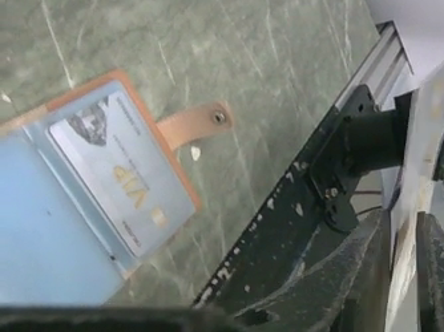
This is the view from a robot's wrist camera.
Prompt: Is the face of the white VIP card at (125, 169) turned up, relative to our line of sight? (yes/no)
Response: Yes.

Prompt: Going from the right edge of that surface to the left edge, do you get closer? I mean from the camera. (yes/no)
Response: Yes.

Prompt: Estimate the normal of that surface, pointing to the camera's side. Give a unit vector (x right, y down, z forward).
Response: [0.76, -0.19, -0.62]

